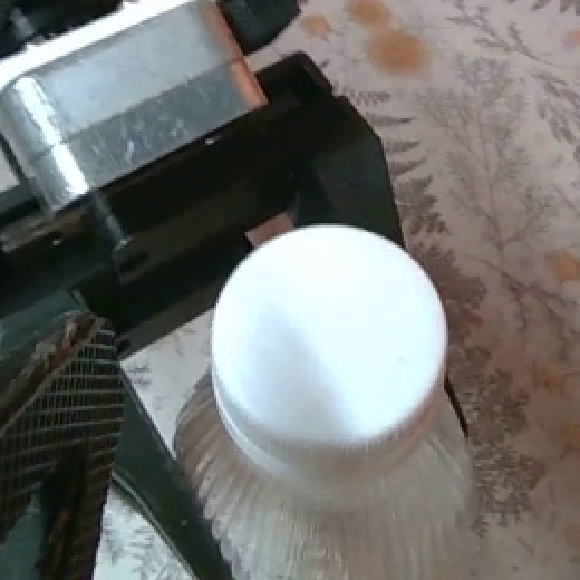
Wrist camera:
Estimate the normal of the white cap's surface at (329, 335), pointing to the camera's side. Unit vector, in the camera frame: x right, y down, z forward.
[0.01, -0.38, -0.92]
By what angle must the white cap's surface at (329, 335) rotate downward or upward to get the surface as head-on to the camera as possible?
Turn it down by 20°.
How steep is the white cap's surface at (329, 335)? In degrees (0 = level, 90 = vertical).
8°.
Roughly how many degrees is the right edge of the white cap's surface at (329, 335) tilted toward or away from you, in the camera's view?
Away by 3°.
